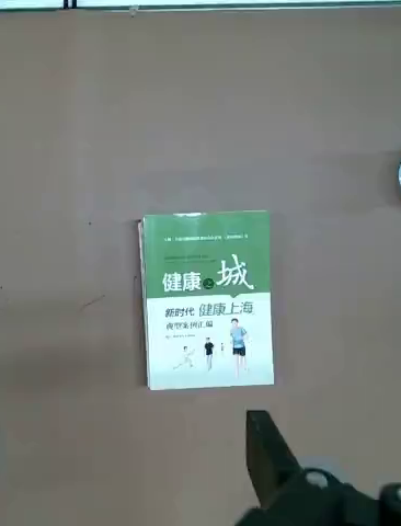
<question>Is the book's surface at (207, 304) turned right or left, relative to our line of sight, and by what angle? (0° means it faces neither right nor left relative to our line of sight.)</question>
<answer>11 degrees right</answer>
